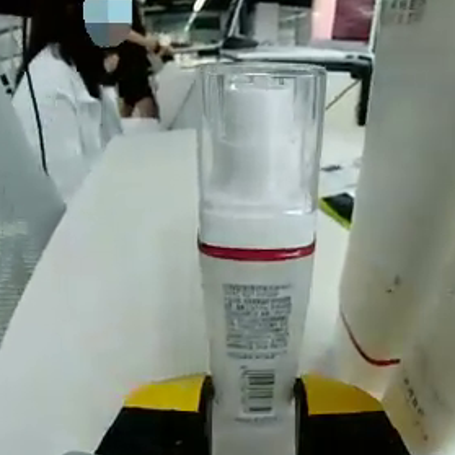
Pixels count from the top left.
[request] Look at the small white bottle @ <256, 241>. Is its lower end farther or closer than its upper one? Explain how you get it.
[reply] Ends: lower <249, 419>; upper <263, 62>
Axis, upper to lower (right, down, forward): (0.00, 0.91, 0.41)
Result: Farther
